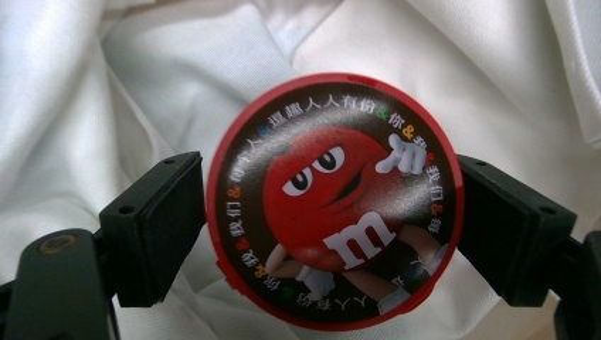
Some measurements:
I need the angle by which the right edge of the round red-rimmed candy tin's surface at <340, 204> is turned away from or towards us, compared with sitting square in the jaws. Away by 1°
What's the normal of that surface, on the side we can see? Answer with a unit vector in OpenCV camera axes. (0.02, -0.01, -1.00)
